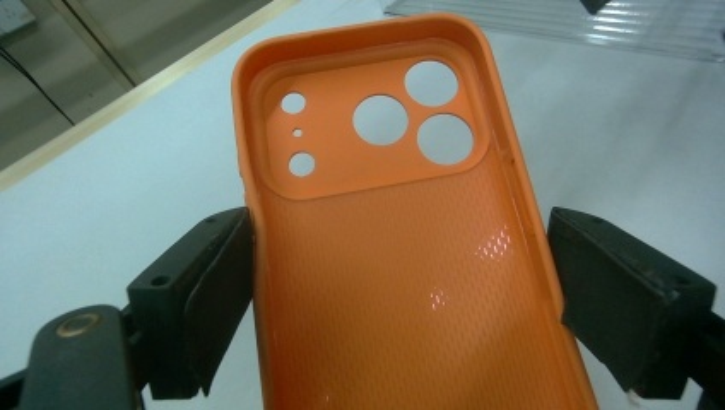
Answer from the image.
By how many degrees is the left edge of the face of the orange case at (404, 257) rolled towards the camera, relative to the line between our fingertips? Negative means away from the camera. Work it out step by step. Normal (right, down, forward): [-0.03, -0.26, -0.96]
Line between the fingertips: [1.00, 0.00, 0.00]
Result: -2
